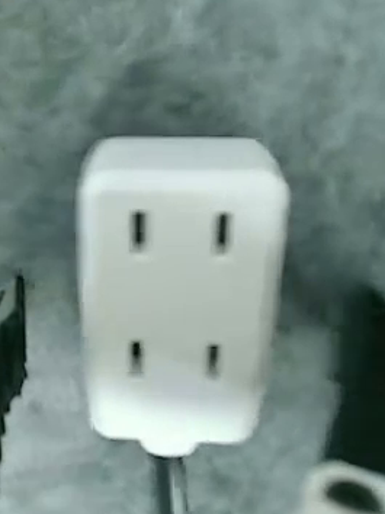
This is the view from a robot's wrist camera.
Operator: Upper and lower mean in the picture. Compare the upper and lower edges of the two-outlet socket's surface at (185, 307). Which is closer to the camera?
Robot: The upper edge
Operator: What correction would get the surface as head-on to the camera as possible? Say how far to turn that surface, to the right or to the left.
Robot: Turn it 13° to the left
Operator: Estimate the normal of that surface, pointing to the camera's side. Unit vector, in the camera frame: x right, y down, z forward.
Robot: x=0.21, y=0.36, z=-0.91
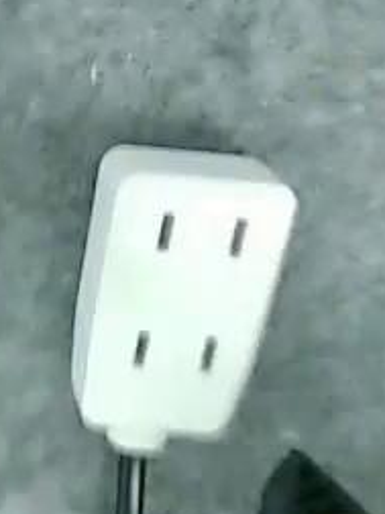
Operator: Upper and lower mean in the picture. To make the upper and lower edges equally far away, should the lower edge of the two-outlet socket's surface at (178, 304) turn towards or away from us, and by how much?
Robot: Turn it 24° towards us
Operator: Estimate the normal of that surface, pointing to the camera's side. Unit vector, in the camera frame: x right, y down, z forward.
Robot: x=0.19, y=0.36, z=-0.91
